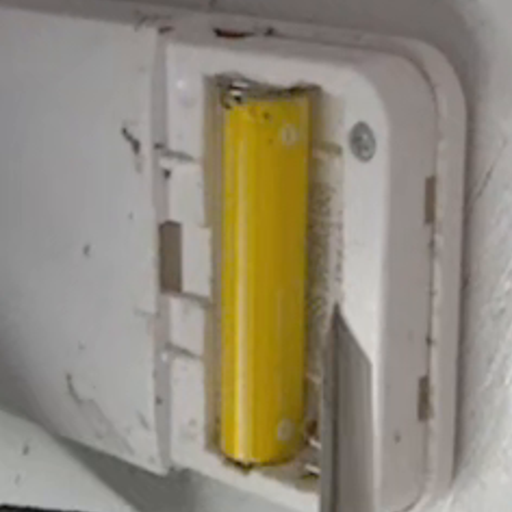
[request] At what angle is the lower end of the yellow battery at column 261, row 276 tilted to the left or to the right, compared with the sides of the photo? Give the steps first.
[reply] Ends: lower column 261, row 465; upper column 261, row 88
Result: 0 degrees
